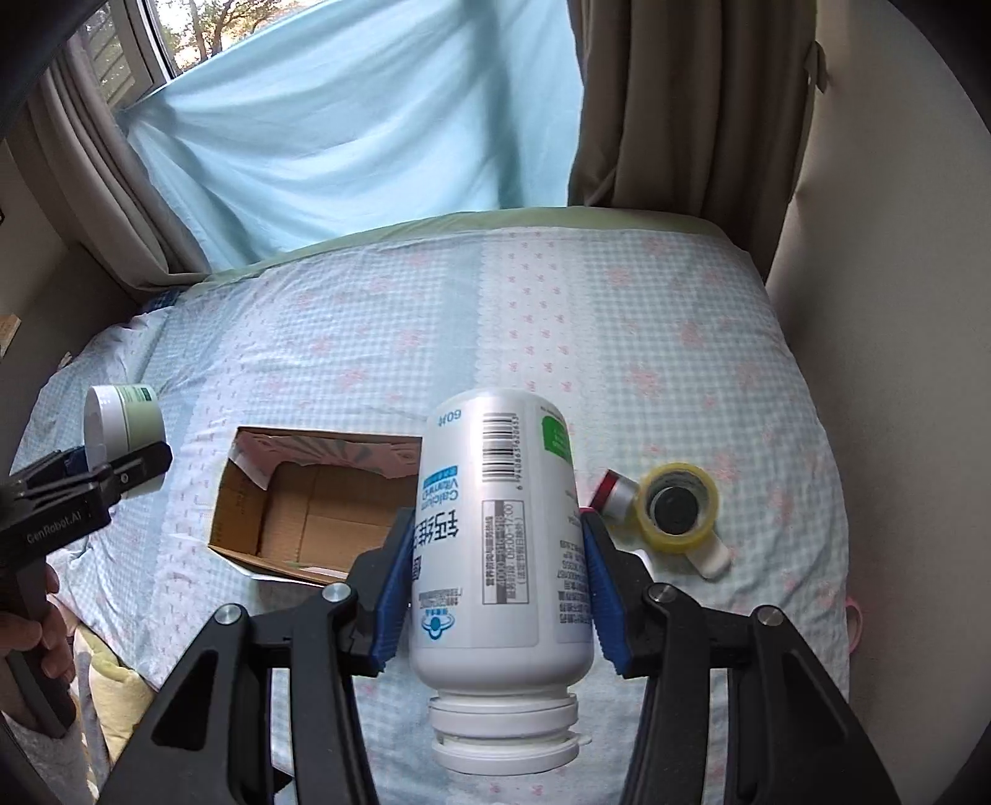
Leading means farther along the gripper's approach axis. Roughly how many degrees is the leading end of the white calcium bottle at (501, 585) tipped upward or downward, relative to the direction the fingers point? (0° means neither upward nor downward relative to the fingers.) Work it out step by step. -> Ends: upper (492, 389); lower (511, 774)
Axis, lower to upper (right, down, forward): x=-0.04, y=-0.83, z=0.56
Fingers: x=0.00, y=-0.21, z=0.98
Result: upward by 44 degrees
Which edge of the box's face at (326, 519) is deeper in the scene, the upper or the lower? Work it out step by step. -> Normal (right, down, forward): x=-0.11, y=-0.48, z=-0.87
Result: the upper edge
